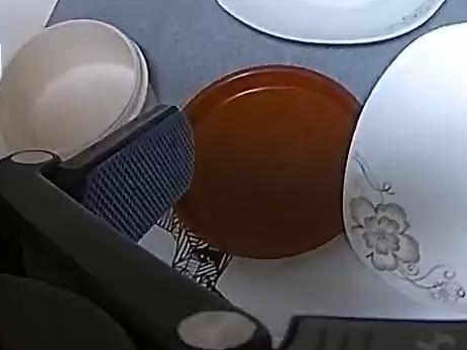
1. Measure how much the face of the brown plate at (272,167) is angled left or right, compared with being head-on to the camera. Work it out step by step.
Normal (right, down, forward): [-0.27, -0.38, -0.89]
Result: Left by 14°
